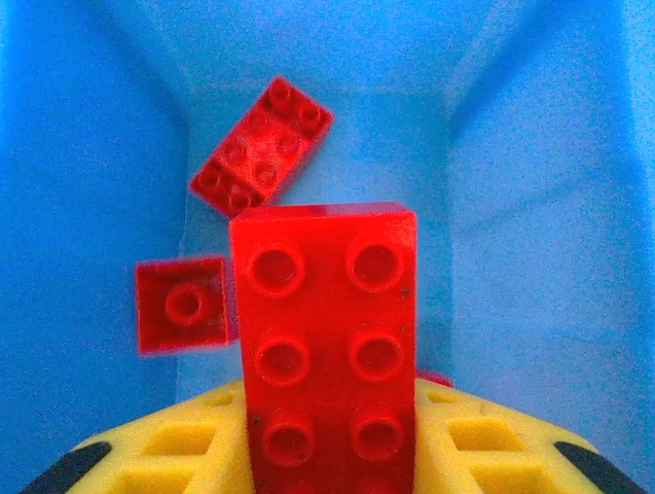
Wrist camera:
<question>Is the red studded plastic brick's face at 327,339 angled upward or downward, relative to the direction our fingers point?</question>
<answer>Up.</answer>
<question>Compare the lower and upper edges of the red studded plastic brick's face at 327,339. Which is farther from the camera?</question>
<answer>Lower.</answer>
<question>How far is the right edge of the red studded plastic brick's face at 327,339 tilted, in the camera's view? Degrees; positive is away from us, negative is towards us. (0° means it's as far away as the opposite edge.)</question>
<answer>0</answer>
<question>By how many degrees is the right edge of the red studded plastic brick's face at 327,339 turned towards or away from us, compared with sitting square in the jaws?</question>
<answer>0 deg.</answer>
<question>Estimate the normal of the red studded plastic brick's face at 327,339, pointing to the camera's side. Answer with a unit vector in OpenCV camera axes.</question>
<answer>[0.00, 0.19, -0.98]</answer>
